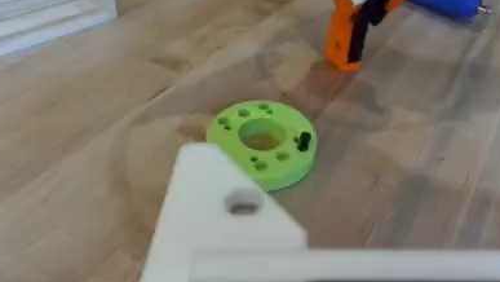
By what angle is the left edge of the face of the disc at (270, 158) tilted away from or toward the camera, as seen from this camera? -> 5° toward
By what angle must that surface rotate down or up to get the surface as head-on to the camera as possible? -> turn it 43° down
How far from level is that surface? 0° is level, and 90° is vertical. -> 1°
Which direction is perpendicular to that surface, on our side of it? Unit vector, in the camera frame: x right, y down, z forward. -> [0.04, -0.71, -0.70]
